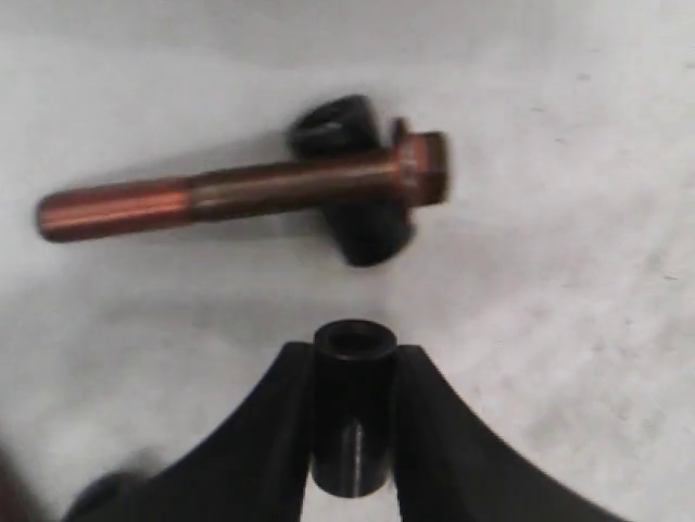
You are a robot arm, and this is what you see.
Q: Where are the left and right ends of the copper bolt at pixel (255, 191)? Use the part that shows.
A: (36, 221) and (447, 164)
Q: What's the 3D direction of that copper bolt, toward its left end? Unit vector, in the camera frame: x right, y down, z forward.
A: x=-0.99, y=0.14, z=-0.03
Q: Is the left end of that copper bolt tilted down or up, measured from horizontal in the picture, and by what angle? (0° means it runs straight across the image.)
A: 8 degrees down
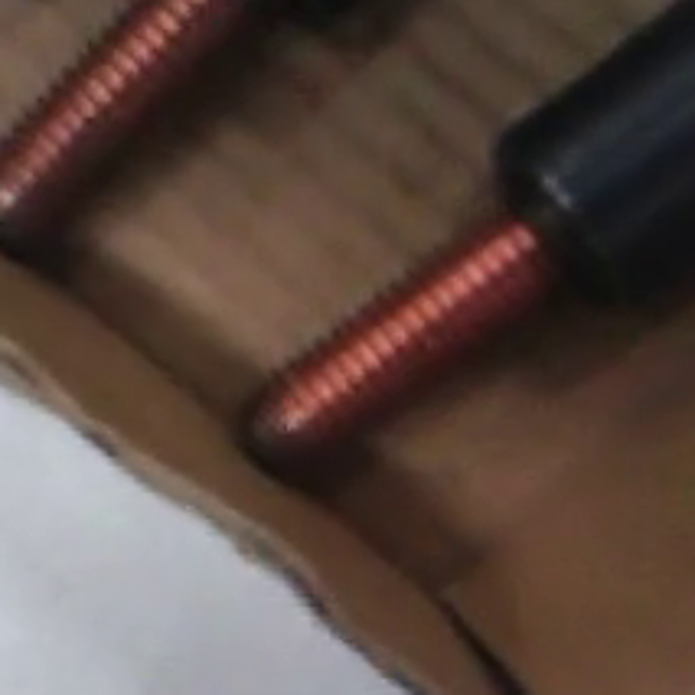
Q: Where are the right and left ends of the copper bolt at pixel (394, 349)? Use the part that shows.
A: (546, 241) and (251, 450)
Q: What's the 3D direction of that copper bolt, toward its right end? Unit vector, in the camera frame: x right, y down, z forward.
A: x=0.81, y=-0.58, z=-0.11
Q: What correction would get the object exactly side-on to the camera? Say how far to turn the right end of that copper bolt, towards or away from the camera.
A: turn it 5 degrees away from the camera
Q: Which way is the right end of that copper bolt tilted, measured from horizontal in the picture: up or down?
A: up
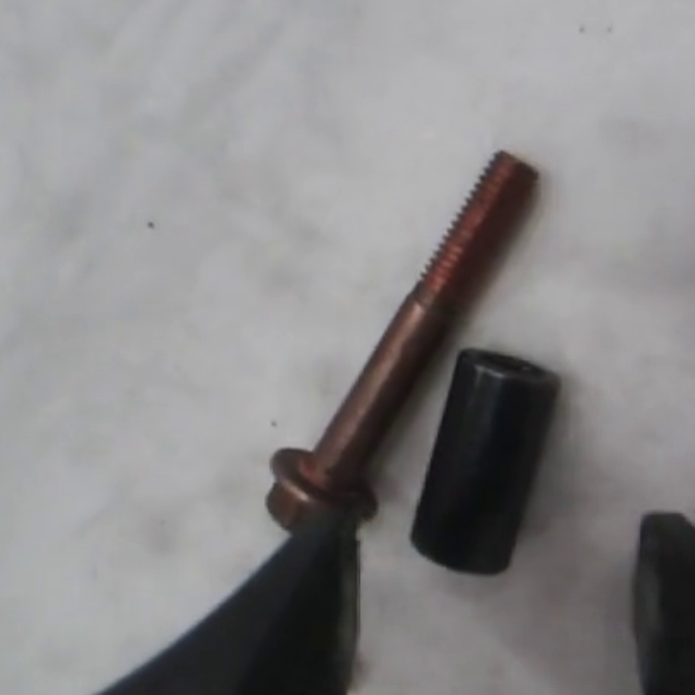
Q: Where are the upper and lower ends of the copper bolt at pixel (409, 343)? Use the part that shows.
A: (523, 161) and (292, 532)
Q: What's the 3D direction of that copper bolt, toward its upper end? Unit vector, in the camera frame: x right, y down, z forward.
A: x=0.50, y=-0.84, z=-0.22
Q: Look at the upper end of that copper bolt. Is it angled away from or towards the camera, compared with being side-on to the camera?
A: towards
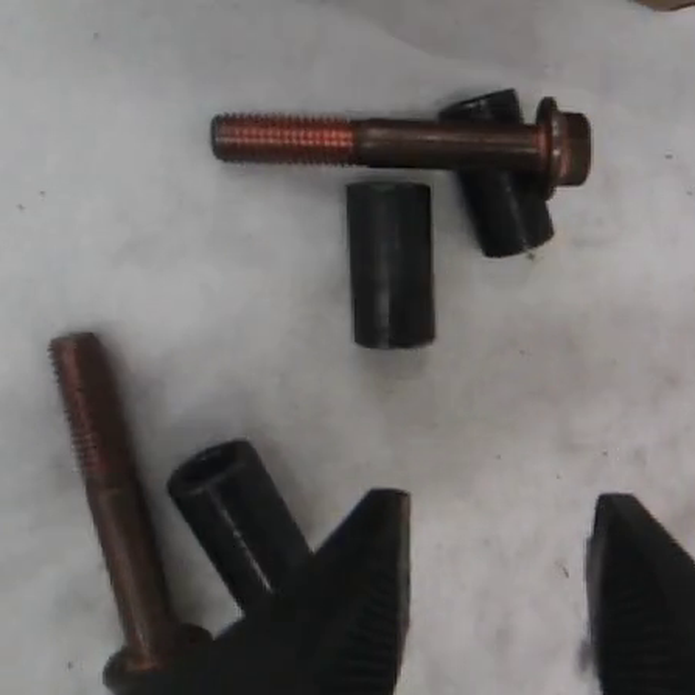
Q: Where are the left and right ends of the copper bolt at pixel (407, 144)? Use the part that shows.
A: (211, 136) and (591, 151)
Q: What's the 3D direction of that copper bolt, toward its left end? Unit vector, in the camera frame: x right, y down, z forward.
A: x=-1.00, y=0.01, z=0.00
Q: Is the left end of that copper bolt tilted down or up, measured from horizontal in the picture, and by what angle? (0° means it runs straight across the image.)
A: 2 degrees up
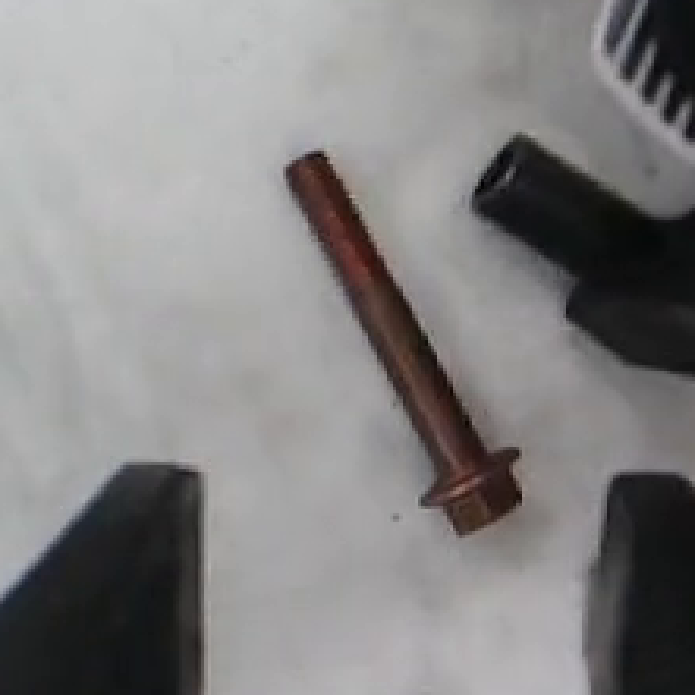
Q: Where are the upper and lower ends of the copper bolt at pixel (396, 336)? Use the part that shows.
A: (302, 157) and (494, 521)
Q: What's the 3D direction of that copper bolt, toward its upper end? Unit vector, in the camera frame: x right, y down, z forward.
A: x=-0.47, y=-0.88, z=-0.01
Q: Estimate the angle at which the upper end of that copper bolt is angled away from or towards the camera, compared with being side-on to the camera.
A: 1 degree towards
